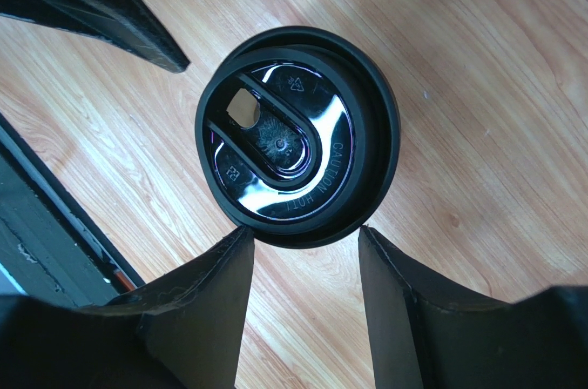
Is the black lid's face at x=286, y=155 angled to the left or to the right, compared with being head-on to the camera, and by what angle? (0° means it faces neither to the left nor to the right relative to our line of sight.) left by 23 degrees
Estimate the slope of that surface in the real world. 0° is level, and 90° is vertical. 7 degrees
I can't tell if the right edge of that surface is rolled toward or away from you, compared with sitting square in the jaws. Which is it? toward
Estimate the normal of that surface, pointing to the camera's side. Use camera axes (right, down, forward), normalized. x=-0.37, y=0.16, z=-0.91
